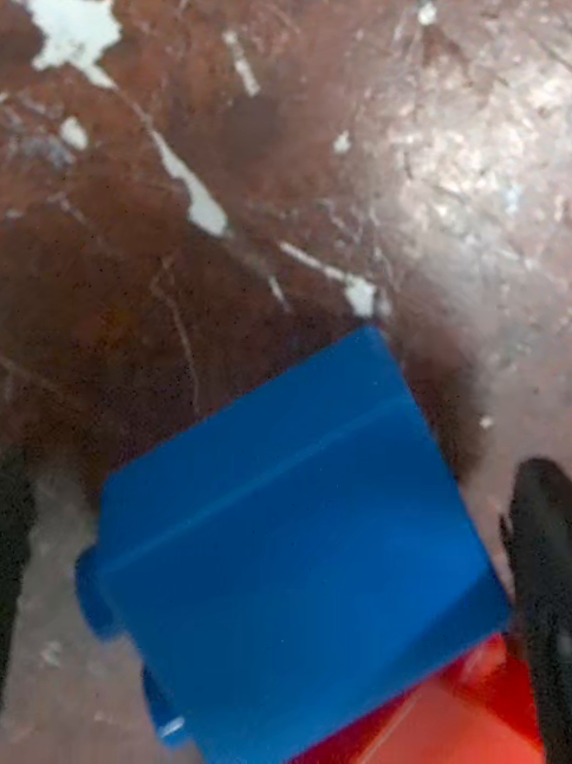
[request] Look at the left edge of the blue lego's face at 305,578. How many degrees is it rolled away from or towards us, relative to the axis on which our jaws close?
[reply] 5 deg towards us.
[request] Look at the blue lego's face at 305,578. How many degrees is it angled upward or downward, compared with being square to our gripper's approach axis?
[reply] 22 deg upward.
